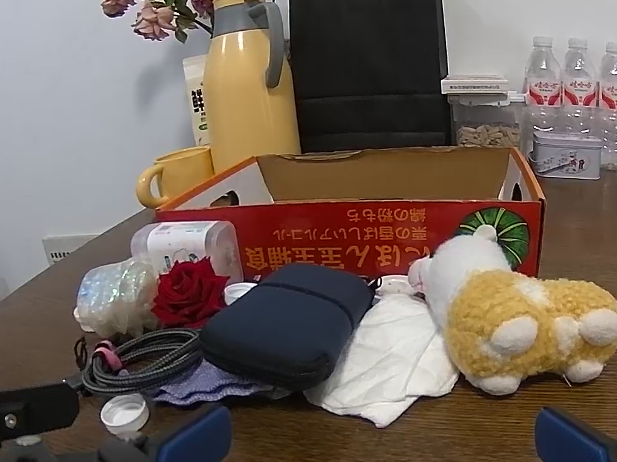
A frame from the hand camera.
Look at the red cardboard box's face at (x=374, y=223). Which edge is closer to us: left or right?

The right edge

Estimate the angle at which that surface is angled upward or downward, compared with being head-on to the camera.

Downward by 22°

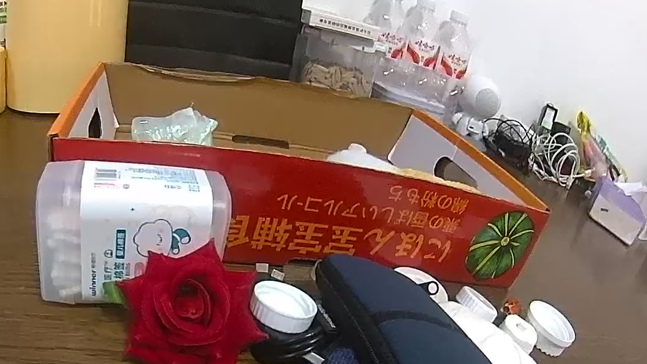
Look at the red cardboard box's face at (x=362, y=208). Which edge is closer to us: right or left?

The left edge

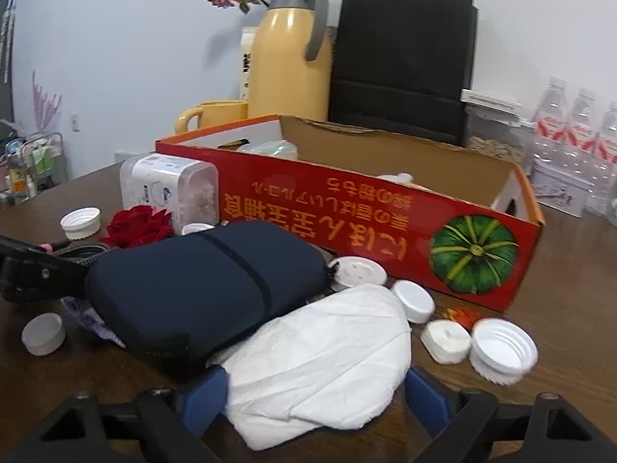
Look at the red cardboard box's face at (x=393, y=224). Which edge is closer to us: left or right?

The right edge

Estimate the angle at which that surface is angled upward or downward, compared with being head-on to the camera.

Downward by 22°

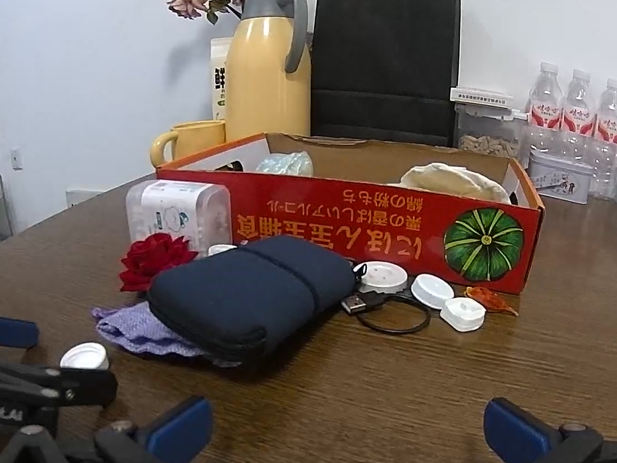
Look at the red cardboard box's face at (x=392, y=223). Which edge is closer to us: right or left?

The right edge

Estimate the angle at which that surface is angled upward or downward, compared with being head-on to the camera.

Downward by 21°

